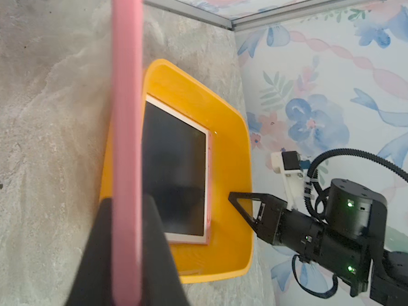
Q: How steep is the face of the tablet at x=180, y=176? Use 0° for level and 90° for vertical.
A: 1 deg
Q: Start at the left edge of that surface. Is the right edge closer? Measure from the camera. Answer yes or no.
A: no
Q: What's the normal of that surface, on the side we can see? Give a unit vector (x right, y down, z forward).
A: (0.89, 0.00, -0.46)
